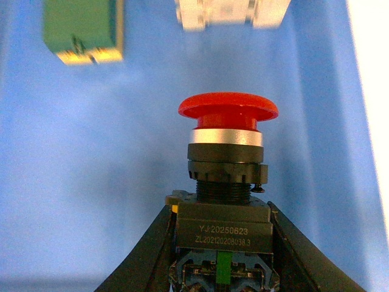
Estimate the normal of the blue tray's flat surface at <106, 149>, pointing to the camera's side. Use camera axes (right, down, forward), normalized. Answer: (-0.04, -0.21, -0.98)
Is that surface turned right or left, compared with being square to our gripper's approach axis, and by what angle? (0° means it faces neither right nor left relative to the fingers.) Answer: Left by 5 degrees.
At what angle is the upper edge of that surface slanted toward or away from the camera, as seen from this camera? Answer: Away by 12 degrees.
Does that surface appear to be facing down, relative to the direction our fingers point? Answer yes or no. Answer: No.
